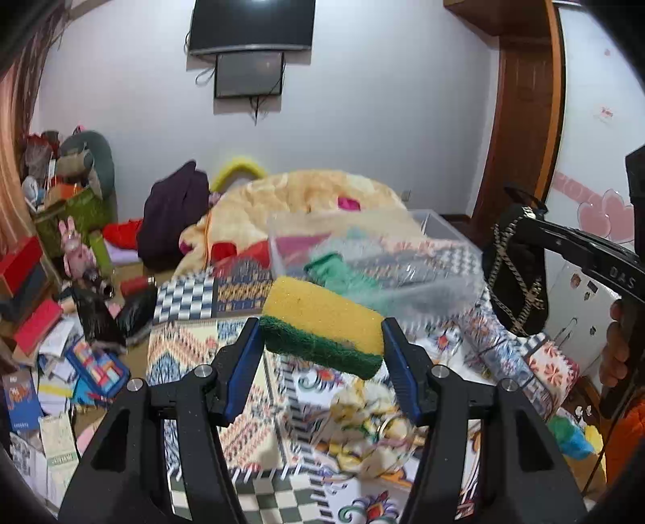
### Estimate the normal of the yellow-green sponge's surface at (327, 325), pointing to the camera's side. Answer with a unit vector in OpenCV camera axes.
x=0.13, y=-0.57, z=-0.81

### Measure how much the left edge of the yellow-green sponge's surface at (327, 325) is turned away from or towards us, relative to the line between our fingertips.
7° towards

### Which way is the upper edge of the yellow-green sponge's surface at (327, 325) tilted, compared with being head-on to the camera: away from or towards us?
away

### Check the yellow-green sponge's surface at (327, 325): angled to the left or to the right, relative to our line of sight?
right

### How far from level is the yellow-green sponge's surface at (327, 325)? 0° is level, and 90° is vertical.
19°

